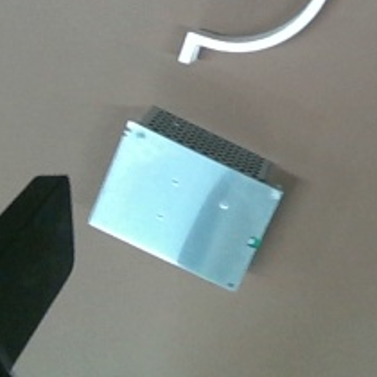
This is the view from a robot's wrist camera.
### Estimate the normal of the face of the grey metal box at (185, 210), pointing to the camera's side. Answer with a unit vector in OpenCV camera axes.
x=-0.27, y=0.46, z=-0.84

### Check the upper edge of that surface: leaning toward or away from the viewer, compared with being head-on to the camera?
Toward.

